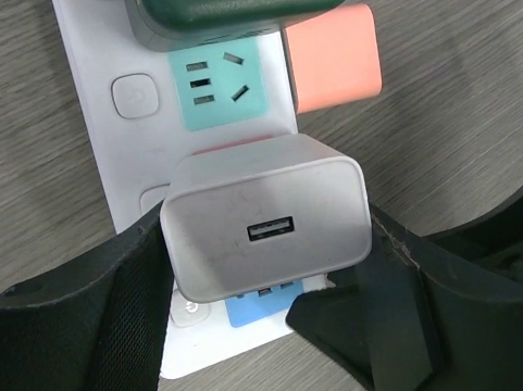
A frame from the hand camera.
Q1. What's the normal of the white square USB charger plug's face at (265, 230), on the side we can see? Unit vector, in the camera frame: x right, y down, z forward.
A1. (0.13, 0.22, -0.97)

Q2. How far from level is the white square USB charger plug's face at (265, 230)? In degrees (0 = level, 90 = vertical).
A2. 12°

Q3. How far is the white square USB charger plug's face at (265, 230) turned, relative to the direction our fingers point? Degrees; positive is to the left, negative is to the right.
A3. -12

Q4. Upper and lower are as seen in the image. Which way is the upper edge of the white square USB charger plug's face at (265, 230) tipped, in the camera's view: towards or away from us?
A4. towards

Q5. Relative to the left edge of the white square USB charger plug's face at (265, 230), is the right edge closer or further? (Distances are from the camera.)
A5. further

